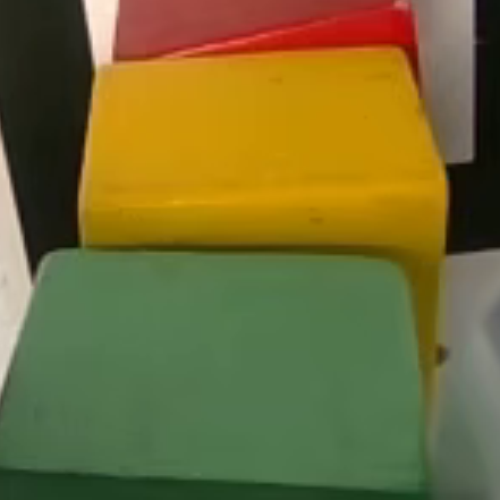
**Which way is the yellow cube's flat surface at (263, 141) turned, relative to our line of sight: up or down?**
up

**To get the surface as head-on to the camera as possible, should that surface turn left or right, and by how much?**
turn it right by 5 degrees

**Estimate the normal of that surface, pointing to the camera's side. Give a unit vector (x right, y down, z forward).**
(-0.03, -0.84, -0.53)

